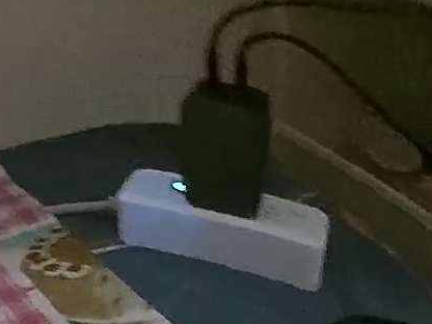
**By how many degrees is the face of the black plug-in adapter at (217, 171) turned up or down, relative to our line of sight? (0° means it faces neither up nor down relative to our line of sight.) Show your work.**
Normal (right, down, forward): x=-0.20, y=0.39, z=-0.90
Result: 24° down.

